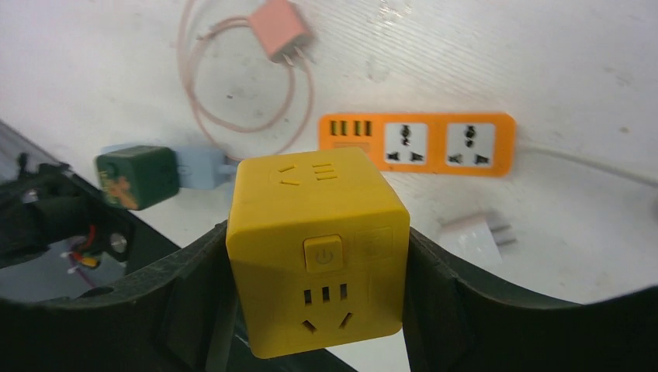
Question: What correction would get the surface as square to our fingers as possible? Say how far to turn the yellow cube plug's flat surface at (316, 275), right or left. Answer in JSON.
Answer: {"turn": "left", "degrees": 9}

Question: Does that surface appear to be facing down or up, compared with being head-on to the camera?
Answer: Down.

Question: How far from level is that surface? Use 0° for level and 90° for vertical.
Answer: 33°.

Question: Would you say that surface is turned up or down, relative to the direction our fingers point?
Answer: Up.

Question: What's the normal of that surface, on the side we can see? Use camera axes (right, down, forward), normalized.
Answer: x=0.16, y=0.42, z=-0.89

